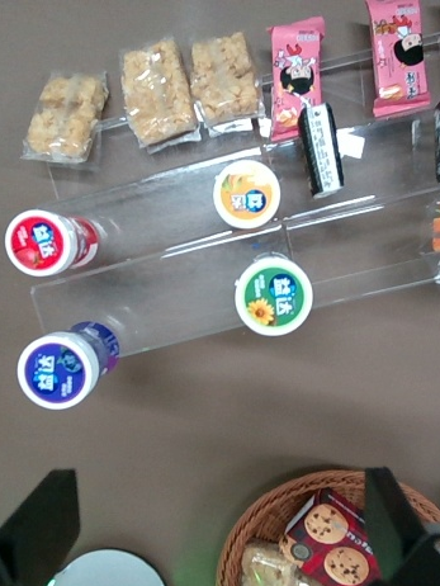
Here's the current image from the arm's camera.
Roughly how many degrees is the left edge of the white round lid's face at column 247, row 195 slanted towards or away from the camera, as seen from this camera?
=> 1° away from the camera.
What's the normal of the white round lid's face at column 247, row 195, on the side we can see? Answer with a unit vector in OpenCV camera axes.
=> (-0.08, 0.12, -0.99)
